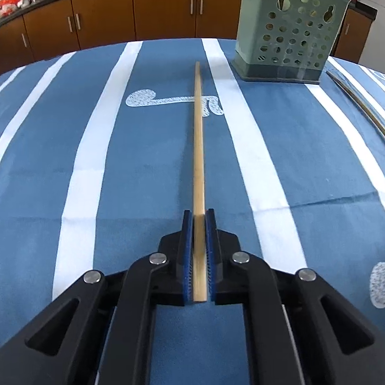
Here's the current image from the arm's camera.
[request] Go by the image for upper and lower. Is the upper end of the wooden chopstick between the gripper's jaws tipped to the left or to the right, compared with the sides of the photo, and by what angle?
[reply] to the left by 1°
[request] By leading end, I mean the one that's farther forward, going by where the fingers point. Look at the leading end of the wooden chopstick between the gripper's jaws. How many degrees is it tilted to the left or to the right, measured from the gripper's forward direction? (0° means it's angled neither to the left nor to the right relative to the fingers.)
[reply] 0°
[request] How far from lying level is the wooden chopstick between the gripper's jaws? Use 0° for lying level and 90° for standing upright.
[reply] 1°
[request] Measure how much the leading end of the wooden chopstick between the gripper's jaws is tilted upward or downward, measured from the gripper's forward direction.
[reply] upward by 35°
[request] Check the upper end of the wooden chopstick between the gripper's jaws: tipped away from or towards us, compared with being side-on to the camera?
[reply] away from us
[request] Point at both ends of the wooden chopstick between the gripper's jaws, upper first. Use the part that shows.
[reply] (197,61) and (200,302)
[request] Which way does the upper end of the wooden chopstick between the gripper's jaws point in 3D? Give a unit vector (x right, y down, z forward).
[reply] (0.01, -0.85, 0.53)
